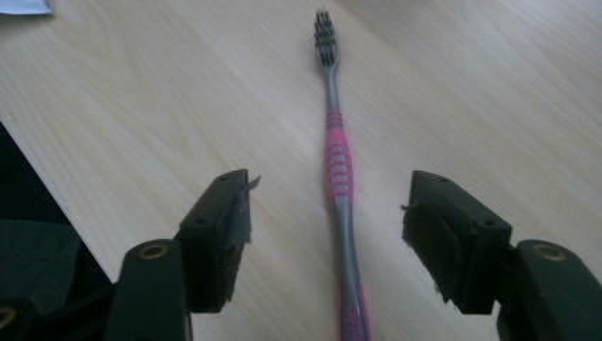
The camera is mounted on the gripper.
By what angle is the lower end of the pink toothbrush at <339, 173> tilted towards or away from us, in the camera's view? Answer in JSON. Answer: {"direction": "towards", "degrees": 20}
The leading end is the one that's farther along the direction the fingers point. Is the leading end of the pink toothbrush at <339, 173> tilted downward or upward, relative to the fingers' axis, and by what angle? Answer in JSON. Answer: {"direction": "up", "degrees": 56}
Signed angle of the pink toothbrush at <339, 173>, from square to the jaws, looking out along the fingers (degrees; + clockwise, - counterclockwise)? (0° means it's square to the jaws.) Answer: -4
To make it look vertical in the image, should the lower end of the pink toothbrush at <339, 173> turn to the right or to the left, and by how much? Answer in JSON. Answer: {"turn": "left", "degrees": 6}
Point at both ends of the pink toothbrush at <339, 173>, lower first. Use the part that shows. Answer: <355, 340> and <322, 10>
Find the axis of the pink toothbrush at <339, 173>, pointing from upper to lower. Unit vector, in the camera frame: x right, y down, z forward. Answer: (0.06, 0.96, -0.28)
